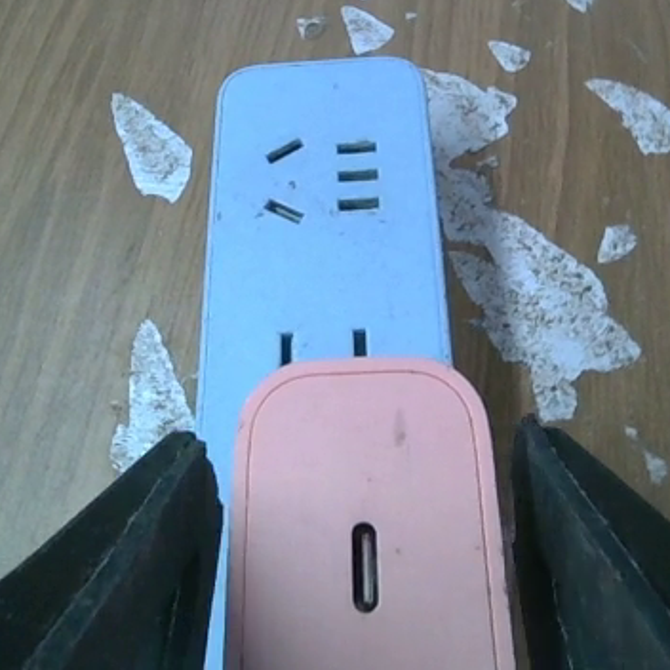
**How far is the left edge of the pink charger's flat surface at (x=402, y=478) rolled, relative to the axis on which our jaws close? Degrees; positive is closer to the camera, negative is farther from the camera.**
-4

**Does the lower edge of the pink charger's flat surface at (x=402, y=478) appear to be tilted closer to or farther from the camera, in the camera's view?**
closer

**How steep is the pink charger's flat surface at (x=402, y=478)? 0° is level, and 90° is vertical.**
1°

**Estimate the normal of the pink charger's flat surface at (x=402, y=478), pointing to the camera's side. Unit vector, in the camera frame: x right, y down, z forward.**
x=-0.11, y=-0.34, z=-0.93

